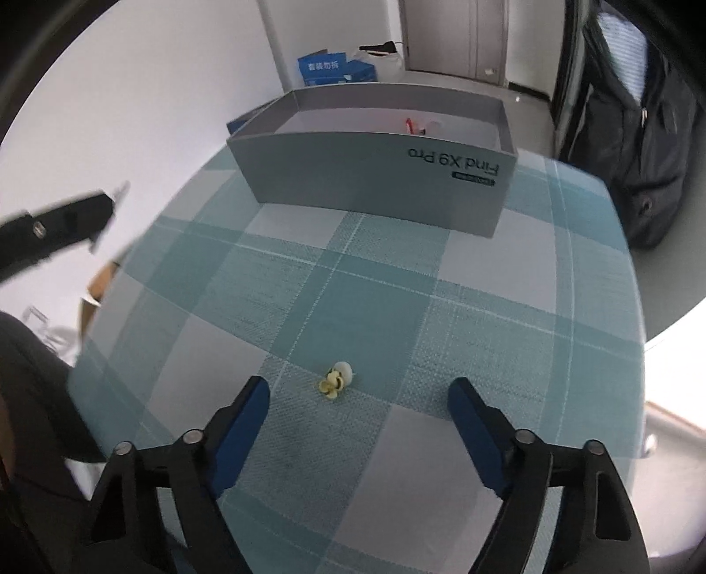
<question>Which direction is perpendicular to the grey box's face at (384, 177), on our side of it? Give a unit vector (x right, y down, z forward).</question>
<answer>(-0.34, 0.83, -0.45)</answer>
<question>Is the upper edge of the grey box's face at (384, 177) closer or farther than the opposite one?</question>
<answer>Closer.</answer>
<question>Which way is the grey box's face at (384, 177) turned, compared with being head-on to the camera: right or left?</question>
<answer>Left.</answer>
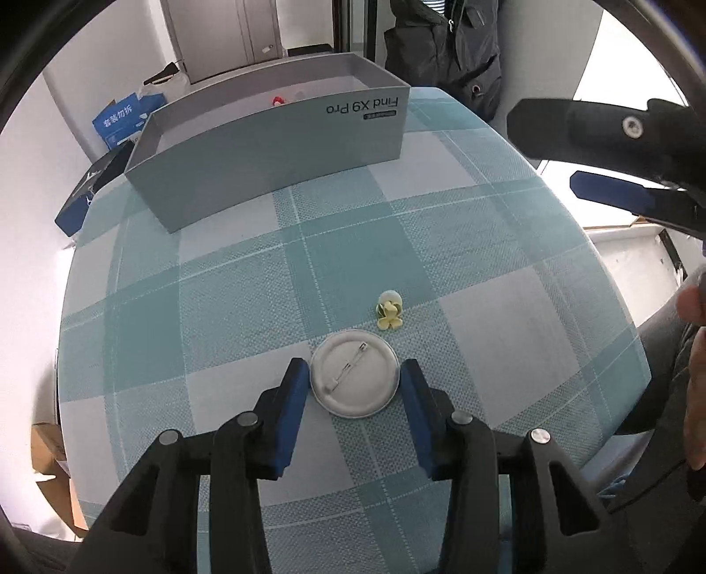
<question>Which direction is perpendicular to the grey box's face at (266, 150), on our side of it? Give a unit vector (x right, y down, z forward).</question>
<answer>(0.37, 0.84, -0.40)</answer>
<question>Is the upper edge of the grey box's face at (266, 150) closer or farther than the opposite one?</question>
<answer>Closer.</answer>
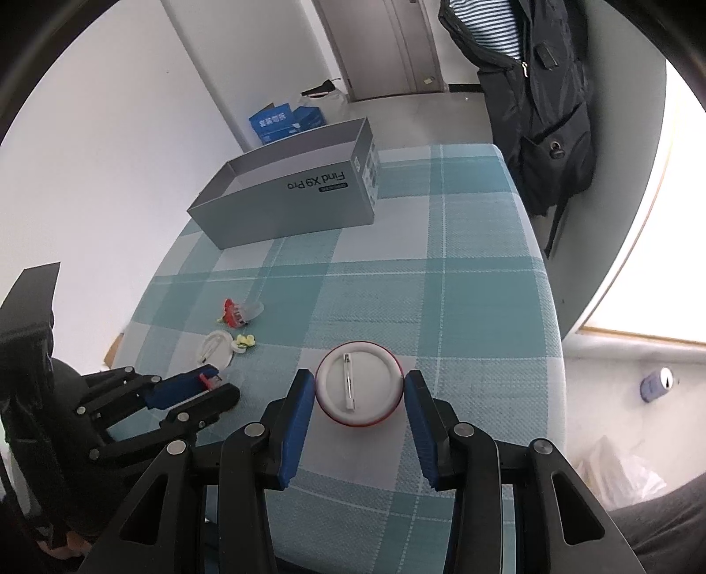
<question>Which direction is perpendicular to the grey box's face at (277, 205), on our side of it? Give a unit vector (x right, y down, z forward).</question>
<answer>(-0.15, 0.82, -0.56)</answer>
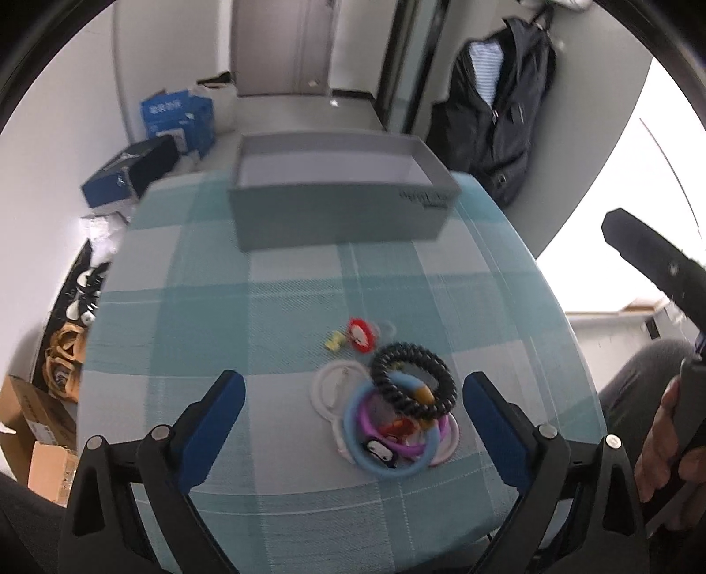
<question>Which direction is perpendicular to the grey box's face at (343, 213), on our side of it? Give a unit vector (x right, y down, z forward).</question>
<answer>(0.21, 0.82, -0.54)</answer>
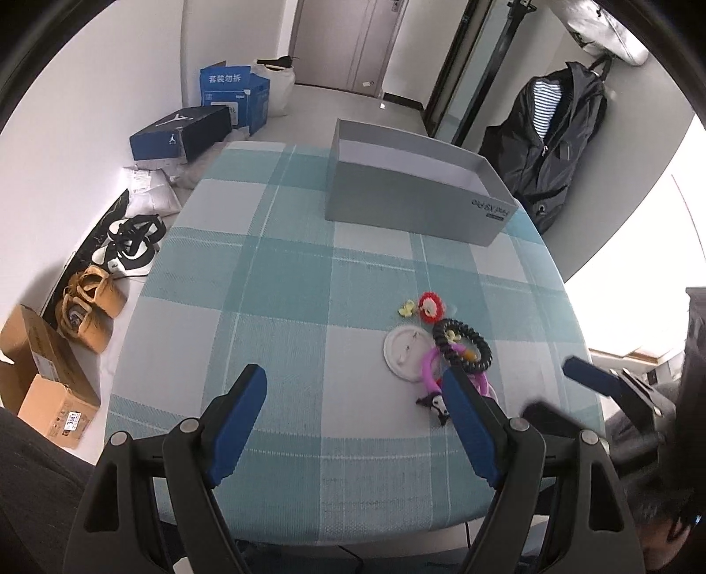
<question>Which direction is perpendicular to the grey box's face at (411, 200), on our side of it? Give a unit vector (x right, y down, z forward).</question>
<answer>(0.04, 0.83, -0.55)</answer>
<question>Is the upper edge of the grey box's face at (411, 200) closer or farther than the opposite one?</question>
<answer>Closer.</answer>
